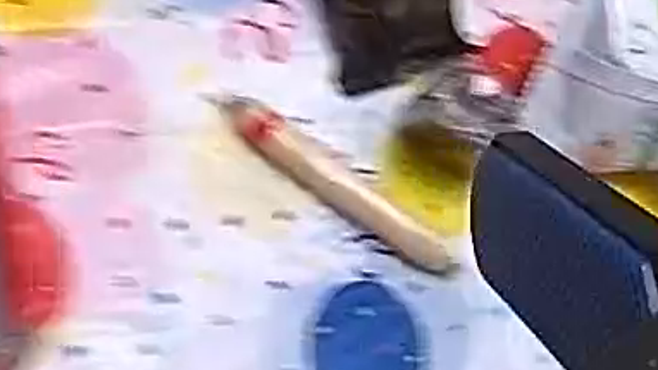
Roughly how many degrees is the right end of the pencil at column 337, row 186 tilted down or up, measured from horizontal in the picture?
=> 37 degrees down
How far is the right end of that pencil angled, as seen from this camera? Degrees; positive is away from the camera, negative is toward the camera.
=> 3
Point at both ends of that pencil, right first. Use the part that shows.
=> column 454, row 273 and column 220, row 99
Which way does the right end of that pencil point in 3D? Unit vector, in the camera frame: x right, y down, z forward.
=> [0.80, 0.60, 0.04]
